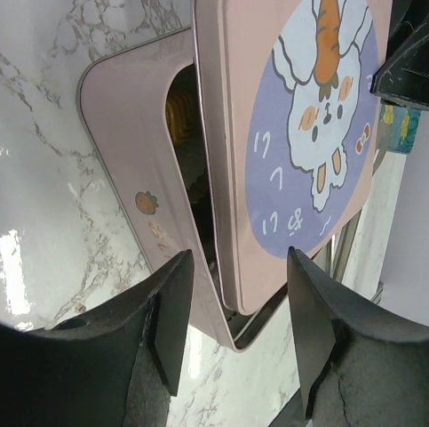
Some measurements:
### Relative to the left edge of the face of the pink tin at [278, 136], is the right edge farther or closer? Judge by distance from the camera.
farther

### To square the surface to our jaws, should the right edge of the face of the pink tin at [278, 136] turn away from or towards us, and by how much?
turn it 51° towards us

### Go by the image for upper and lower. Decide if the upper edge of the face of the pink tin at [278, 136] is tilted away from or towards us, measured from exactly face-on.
towards

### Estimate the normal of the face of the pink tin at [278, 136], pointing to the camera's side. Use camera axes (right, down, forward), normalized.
(0.73, 0.29, -0.62)

